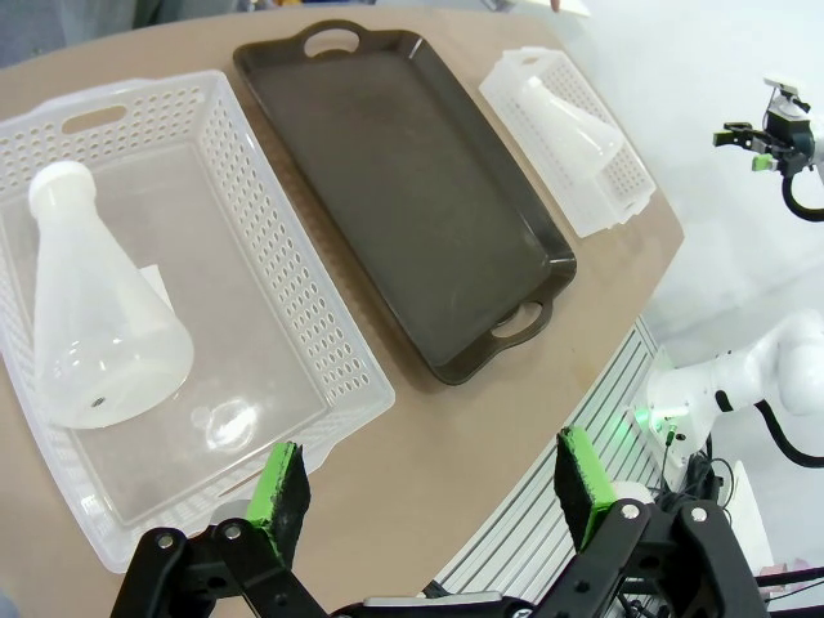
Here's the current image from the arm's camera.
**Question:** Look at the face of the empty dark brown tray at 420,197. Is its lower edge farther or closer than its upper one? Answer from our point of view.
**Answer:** closer

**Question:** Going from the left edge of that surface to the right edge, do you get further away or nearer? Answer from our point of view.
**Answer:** further away

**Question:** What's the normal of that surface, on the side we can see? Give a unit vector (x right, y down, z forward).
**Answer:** (0.53, -0.31, -0.79)

